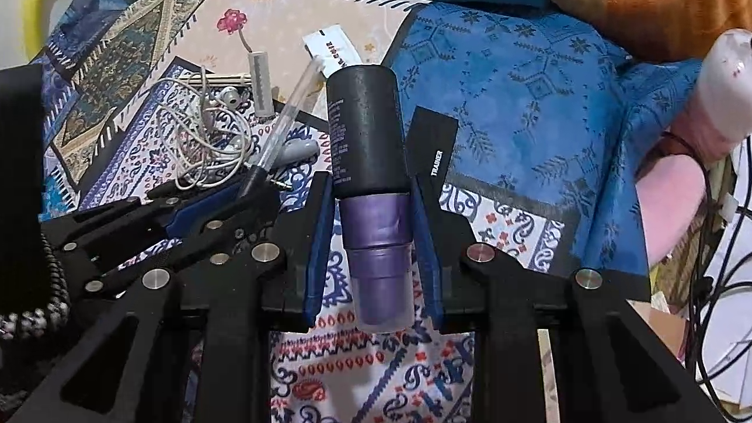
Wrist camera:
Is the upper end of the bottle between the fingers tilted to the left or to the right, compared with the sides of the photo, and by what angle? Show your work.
Ends: upper (358,65); lower (389,331)
Result: 7° to the left
